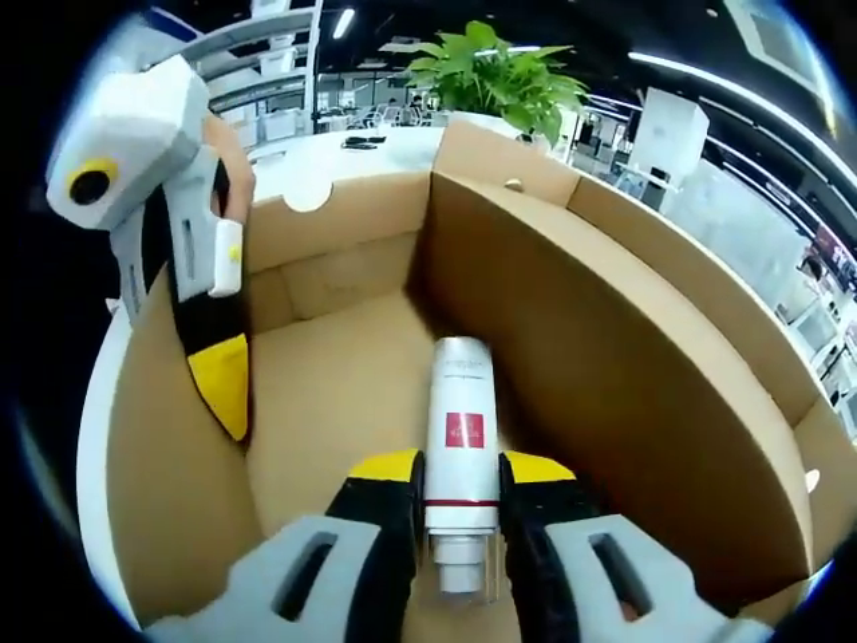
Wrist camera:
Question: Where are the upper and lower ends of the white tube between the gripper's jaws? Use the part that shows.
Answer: <461, 338> and <459, 594>

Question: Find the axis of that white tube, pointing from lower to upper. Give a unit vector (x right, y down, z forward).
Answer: [0.07, -0.71, 0.70]

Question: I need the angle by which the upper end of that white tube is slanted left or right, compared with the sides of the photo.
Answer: Right by 1 deg.

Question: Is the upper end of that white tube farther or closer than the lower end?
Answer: Farther.

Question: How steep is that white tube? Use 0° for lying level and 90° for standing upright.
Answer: 1 deg.

